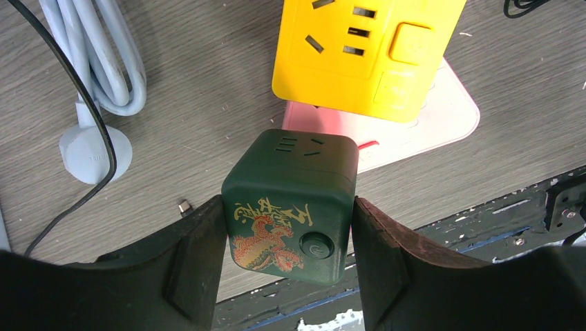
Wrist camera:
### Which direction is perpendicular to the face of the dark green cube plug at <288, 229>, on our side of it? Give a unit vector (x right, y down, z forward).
x=-0.23, y=0.44, z=-0.87

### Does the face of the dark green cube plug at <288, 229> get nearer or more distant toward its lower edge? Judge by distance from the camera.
more distant

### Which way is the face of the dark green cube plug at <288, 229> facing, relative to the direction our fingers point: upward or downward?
up

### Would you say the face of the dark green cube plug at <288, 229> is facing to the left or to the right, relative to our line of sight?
left

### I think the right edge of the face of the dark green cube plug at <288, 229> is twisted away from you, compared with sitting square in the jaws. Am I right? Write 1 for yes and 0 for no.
0

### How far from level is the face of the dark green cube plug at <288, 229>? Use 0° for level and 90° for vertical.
23°

